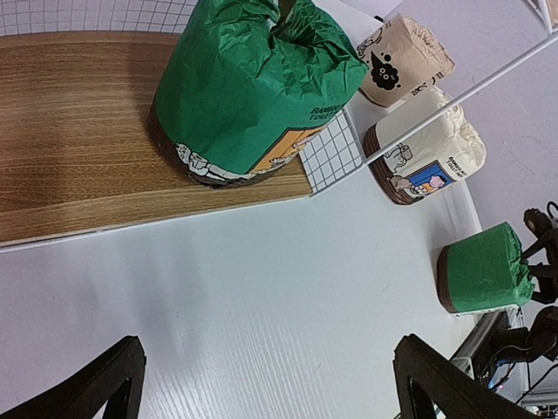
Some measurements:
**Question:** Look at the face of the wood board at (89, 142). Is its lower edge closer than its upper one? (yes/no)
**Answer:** yes

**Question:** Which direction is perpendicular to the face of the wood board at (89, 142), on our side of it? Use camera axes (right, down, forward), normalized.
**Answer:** [0.52, -0.32, -0.79]

